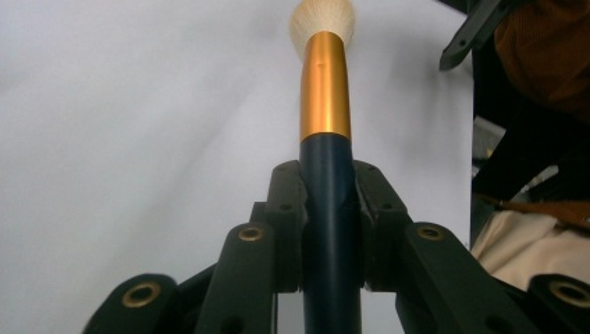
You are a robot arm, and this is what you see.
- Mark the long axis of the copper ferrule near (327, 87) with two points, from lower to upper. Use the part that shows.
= (330, 139) and (324, 31)
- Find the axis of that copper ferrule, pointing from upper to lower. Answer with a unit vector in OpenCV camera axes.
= [-0.01, 0.89, -0.46]
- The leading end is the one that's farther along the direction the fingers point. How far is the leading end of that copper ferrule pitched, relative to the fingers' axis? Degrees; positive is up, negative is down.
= 45
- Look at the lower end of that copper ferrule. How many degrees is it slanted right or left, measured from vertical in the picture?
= 3 deg right
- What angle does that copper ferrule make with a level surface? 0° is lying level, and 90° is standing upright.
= 9 deg
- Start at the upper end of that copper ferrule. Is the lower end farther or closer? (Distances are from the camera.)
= closer
